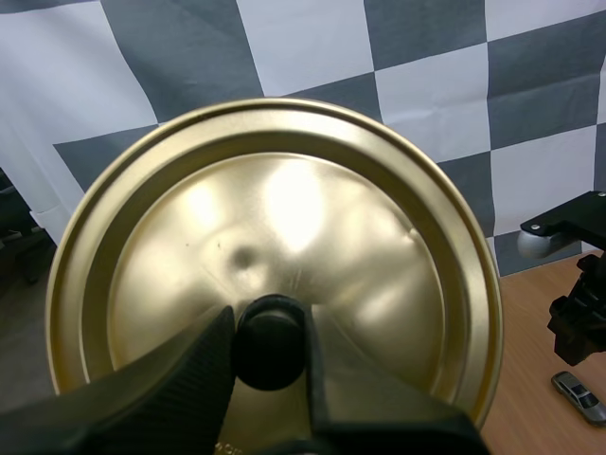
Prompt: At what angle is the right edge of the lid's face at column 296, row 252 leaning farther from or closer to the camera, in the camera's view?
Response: Closer by 4°.

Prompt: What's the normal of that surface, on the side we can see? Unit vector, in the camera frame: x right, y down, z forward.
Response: x=-0.05, y=-0.03, z=-1.00

